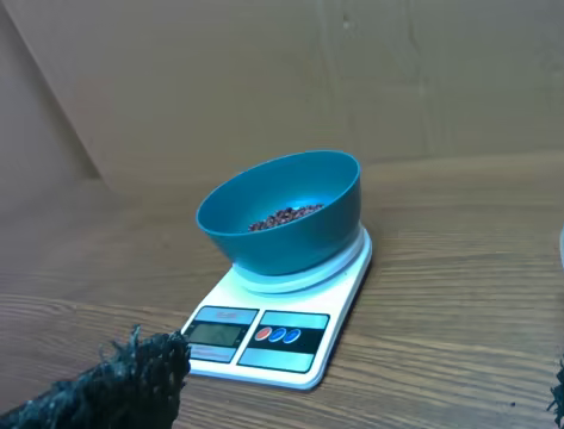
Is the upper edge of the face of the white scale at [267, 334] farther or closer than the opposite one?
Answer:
farther
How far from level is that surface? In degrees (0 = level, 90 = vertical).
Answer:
7°
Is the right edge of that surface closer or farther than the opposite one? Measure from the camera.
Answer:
closer
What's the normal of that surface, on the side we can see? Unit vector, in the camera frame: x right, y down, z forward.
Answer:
x=-0.36, y=-0.78, z=-0.52
